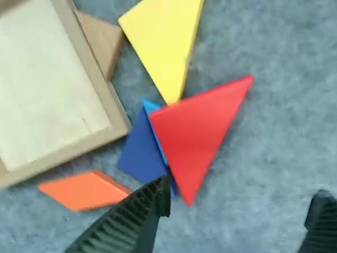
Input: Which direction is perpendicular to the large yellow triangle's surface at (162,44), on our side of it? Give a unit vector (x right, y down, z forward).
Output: [-0.24, 0.18, -0.95]
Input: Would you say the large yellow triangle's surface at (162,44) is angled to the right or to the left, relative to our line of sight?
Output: Left.
